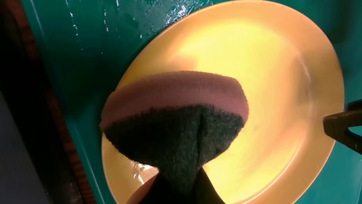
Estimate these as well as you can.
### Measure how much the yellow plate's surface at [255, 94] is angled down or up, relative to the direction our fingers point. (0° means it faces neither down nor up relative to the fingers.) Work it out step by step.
Normal (right, down, forward): x=0.26, y=0.29, z=-0.92
Fingers: x=0.01, y=-0.44, z=0.90
Result: 9° up.

